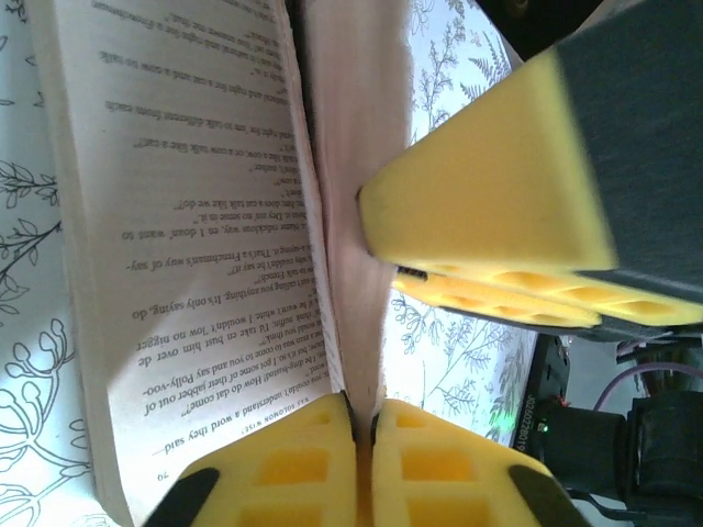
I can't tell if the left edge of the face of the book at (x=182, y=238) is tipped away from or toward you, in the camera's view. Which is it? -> Toward.
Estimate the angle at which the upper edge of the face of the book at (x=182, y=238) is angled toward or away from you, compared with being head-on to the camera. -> 6° away.
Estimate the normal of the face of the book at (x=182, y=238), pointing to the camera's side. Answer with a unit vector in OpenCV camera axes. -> (0.75, -0.04, -0.66)
